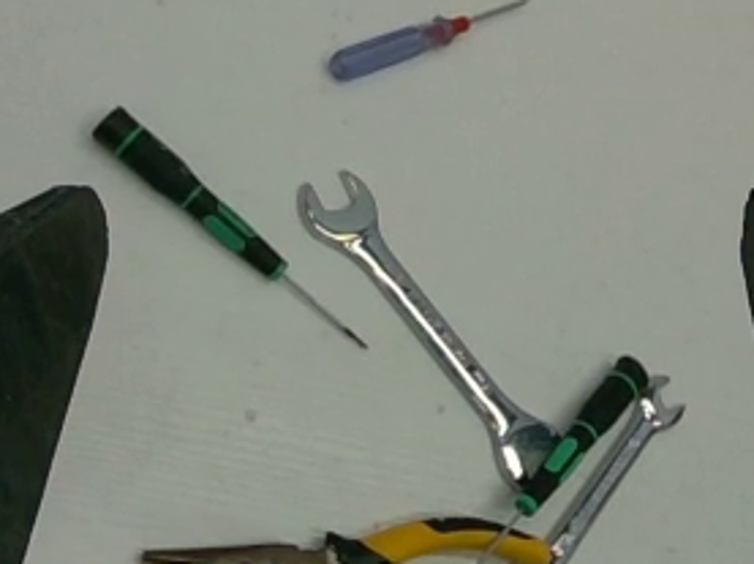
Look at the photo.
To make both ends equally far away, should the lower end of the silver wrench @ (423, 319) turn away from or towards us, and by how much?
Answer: turn it 5 degrees towards us
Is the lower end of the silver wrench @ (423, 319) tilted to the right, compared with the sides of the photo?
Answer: yes
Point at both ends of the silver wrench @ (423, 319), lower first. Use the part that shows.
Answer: (540, 467) and (312, 177)
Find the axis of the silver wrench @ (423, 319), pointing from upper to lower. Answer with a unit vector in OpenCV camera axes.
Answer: x=0.62, y=0.78, z=0.03
